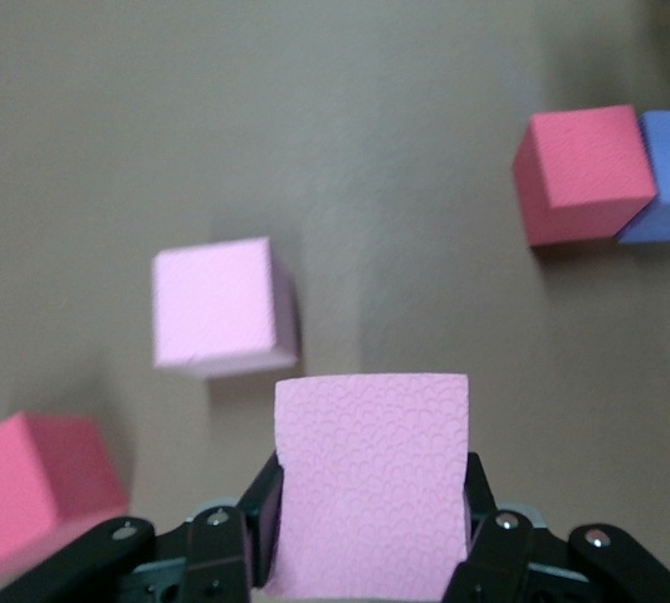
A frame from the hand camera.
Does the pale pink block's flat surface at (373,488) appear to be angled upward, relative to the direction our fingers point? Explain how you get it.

Normal (right, down, forward): x=-0.22, y=-0.47, z=-0.86
Fingers: x=0.15, y=-0.08, z=0.99
Result: yep

